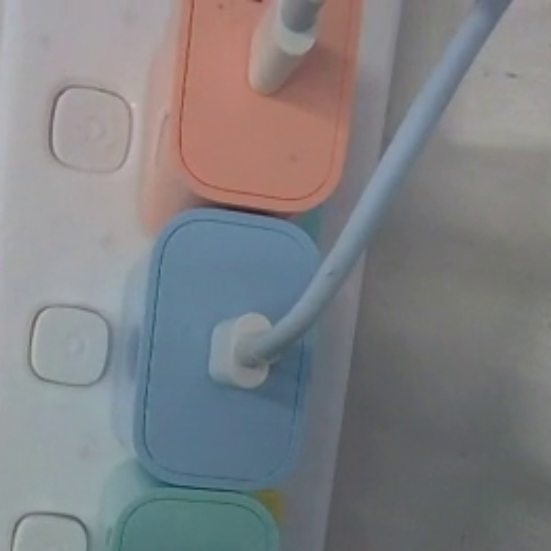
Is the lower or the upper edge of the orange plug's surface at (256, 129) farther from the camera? The upper edge.
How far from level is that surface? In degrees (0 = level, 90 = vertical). 42 deg.
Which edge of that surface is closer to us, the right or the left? The left edge.
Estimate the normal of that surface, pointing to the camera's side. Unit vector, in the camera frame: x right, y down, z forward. x=0.21, y=-0.19, z=-0.96
